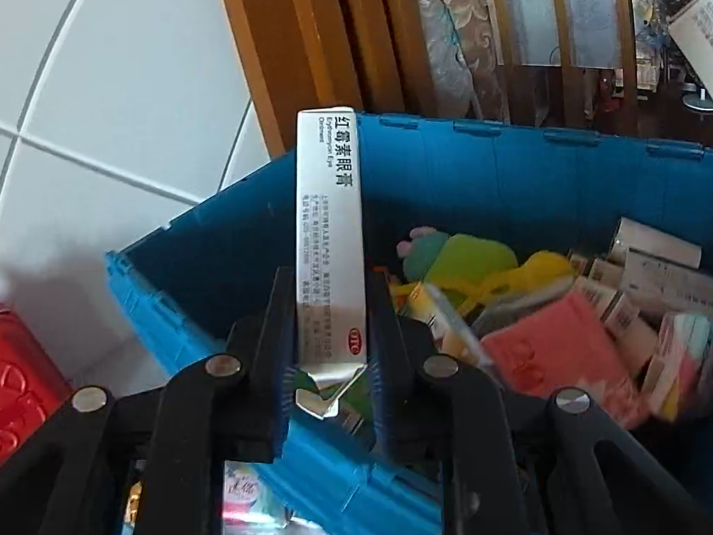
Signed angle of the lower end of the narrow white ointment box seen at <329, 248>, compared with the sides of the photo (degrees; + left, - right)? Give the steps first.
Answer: Ends: lower <331, 388>; upper <327, 107>
Result: -1
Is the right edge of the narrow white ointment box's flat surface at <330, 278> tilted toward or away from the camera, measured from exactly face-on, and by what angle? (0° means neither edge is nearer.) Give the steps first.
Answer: Normal (right, down, forward): [0.10, -0.19, -0.98]
Result: 2 degrees away from the camera
